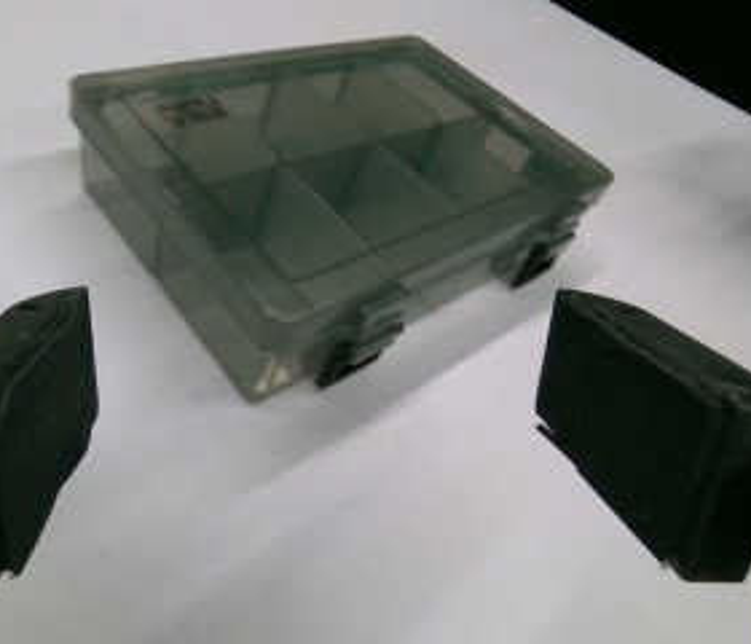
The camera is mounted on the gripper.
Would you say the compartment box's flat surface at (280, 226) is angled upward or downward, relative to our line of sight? Up.
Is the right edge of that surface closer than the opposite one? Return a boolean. False
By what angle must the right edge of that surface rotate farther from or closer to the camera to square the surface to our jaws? Turn it 13 deg closer to the camera.
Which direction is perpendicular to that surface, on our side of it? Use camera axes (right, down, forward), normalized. x=0.34, y=-0.66, z=-0.67
